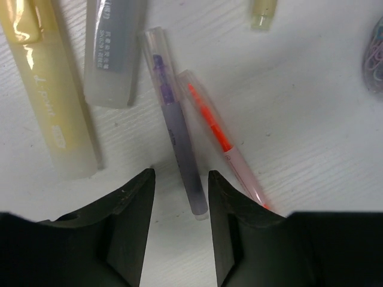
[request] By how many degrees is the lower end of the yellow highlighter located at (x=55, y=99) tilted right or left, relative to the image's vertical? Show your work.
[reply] Ends: lower (x=81, y=178); upper (x=22, y=0)
Result: 18 degrees right
